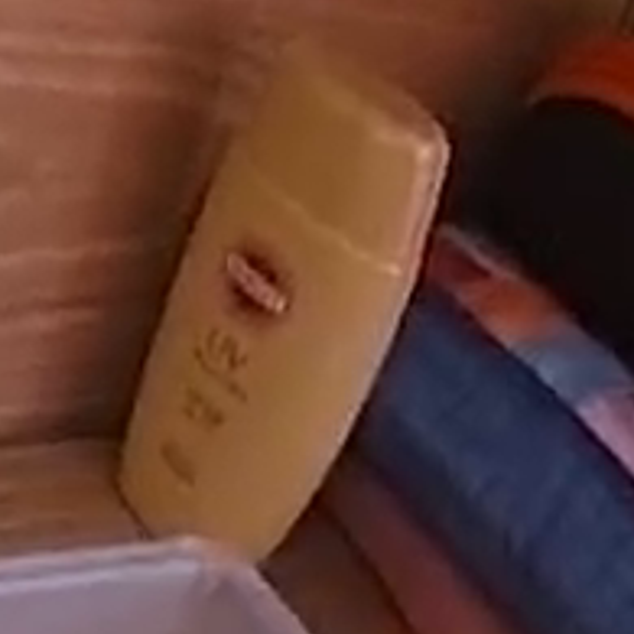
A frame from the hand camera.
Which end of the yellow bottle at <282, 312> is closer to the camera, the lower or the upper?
Upper
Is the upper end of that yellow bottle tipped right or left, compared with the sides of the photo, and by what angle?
Right by 20°
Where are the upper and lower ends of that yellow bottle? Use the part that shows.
<363, 71> and <189, 550>
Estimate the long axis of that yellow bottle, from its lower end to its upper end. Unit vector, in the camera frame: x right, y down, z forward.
[0.38, -0.86, -0.35]
